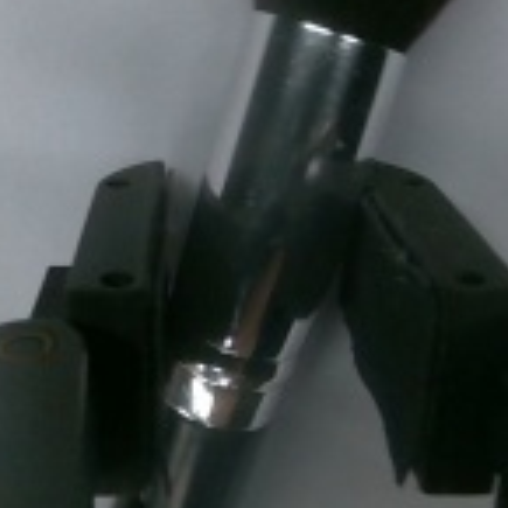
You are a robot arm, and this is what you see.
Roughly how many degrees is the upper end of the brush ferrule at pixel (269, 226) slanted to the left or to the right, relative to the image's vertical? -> Right by 17°.
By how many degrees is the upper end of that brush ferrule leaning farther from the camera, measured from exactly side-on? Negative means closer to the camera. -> -19
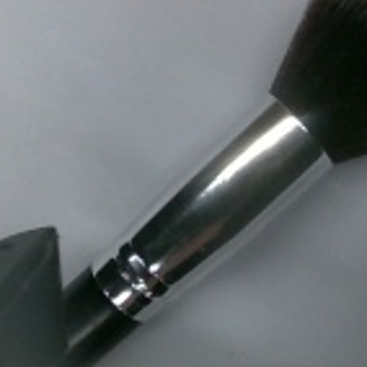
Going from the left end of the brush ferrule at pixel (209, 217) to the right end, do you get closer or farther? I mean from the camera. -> Closer.
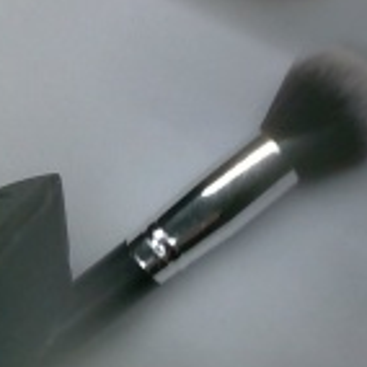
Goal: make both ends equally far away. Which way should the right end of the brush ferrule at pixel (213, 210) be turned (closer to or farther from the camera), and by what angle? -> Turn it farther from the camera by 3°.
